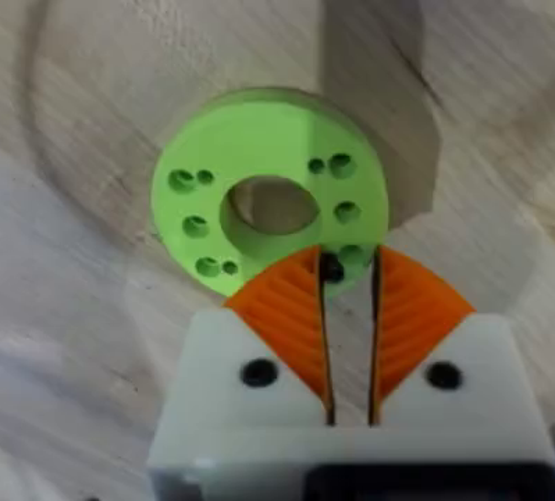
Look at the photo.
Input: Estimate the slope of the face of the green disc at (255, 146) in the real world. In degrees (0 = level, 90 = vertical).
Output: 1°
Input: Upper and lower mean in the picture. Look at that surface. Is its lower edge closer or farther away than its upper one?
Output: farther away
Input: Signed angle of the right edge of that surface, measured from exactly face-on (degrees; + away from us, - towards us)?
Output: -8
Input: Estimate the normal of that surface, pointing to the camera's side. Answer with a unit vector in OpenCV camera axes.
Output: x=-0.08, y=0.56, z=-0.83
